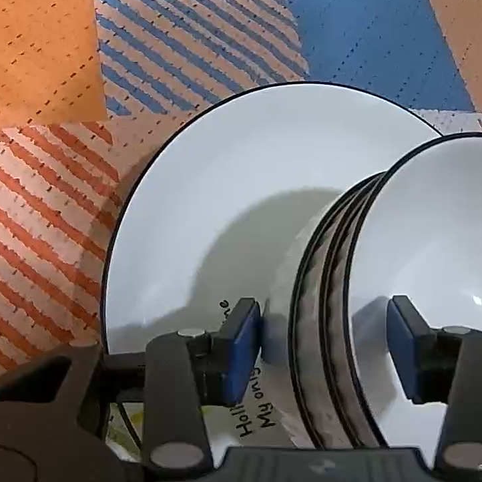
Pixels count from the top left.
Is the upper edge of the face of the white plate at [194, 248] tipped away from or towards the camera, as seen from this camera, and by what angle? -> 6° away
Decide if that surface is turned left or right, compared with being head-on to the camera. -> right
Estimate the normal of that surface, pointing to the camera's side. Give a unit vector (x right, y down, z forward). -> [0.46, -0.11, -0.88]
